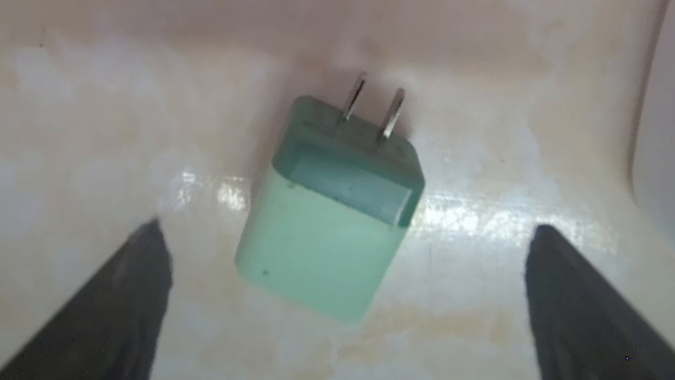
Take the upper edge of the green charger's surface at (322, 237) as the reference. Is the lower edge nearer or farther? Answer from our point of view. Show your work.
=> Normal (right, down, forward): [-0.02, 0.51, -0.86]
Result: farther
